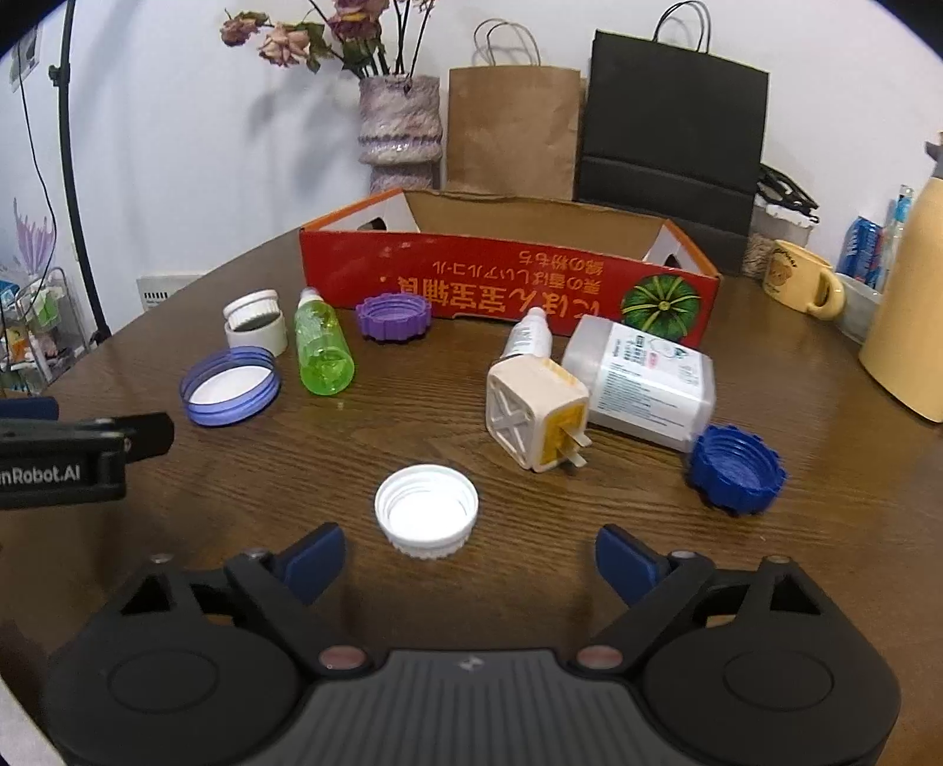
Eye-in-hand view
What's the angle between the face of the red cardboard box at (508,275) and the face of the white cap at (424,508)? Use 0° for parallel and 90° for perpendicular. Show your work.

Normal (right, down, forward): (-0.23, 0.57, -0.79)
Other normal: (0.00, -0.78, -0.63)
Result: 87°.

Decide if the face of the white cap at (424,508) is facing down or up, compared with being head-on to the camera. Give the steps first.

Normal (right, down, forward): (0.00, -0.78, -0.63)
Result: Up.

